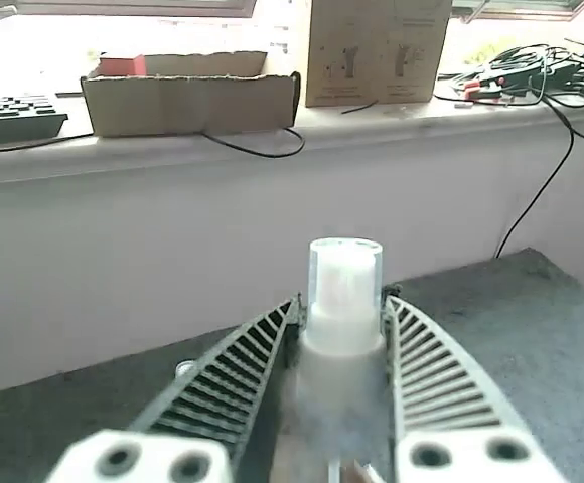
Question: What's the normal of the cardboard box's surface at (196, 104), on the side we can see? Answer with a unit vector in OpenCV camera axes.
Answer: [0.21, 0.62, -0.75]

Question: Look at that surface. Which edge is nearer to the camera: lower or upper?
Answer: the upper edge

